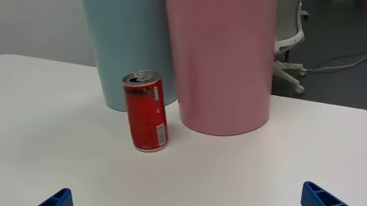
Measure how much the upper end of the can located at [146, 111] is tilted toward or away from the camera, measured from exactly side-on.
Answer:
toward by 25°
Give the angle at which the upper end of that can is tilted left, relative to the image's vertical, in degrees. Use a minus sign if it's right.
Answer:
6
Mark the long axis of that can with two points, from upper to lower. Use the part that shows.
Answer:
[142, 70] and [150, 151]
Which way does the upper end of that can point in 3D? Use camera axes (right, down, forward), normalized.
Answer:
(-0.04, -0.91, -0.40)
